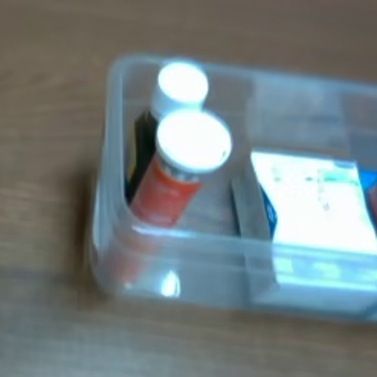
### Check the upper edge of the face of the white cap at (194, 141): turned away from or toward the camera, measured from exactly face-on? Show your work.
Normal (right, down, forward): (0.29, -0.53, -0.80)
Result: away

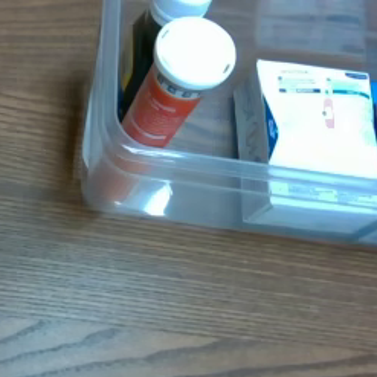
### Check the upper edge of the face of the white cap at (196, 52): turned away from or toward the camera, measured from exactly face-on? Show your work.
Normal (right, down, forward): (0.36, -0.38, -0.85)
Result: away

